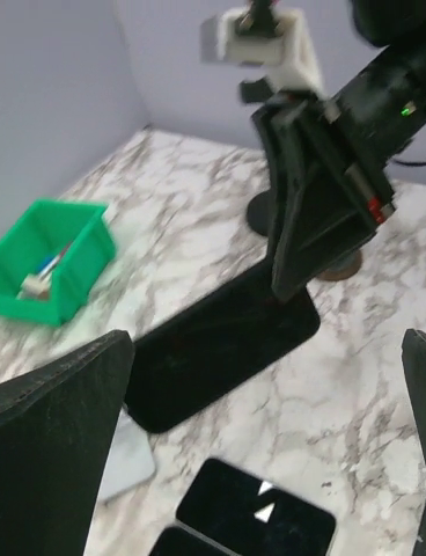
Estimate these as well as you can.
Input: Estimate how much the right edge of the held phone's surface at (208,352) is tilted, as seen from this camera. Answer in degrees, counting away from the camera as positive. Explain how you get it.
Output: Normal (right, down, forward): (0.23, 0.27, -0.93)
Result: 15
